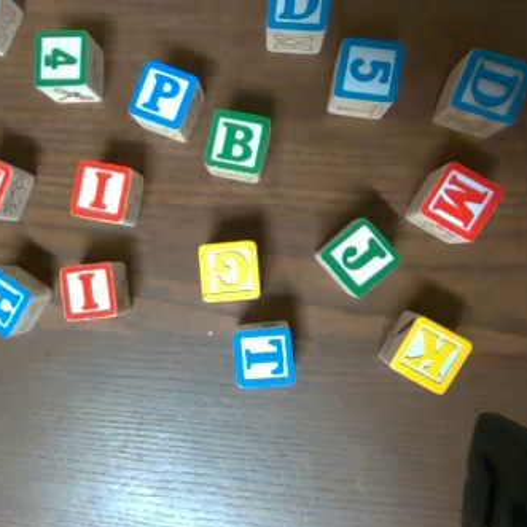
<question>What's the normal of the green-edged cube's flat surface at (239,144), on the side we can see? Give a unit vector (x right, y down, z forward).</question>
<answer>x=-0.02, y=0.02, z=-1.00</answer>
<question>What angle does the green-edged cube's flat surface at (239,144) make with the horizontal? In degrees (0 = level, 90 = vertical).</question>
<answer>1°</answer>
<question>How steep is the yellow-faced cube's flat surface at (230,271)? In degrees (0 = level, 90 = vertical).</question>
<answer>1°</answer>
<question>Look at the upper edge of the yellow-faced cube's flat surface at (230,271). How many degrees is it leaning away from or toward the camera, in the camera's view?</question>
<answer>2° toward</answer>
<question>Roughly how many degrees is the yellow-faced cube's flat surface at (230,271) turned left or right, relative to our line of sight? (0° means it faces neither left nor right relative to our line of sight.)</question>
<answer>4° left</answer>
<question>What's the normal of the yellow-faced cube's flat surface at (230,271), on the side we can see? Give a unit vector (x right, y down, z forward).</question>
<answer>x=-0.01, y=0.02, z=-1.00</answer>
